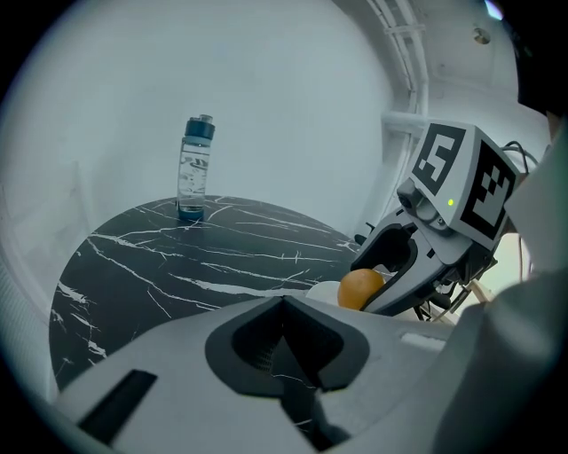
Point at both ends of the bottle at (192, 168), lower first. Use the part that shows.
(189, 221) and (203, 113)
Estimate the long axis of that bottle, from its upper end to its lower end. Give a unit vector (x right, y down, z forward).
[-0.28, 0.88, 0.37]
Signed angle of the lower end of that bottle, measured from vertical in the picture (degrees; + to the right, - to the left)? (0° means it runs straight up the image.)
-7
